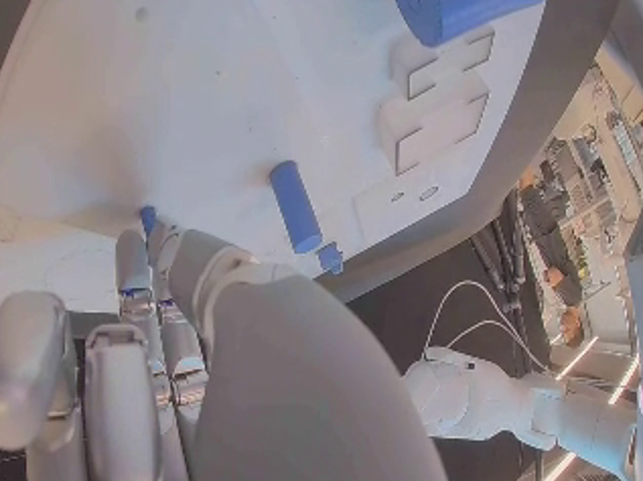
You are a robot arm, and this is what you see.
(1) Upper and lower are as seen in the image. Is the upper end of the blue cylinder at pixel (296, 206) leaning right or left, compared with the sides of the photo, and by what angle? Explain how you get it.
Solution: Ends: upper (279, 164); lower (312, 249)
Result: left by 21°
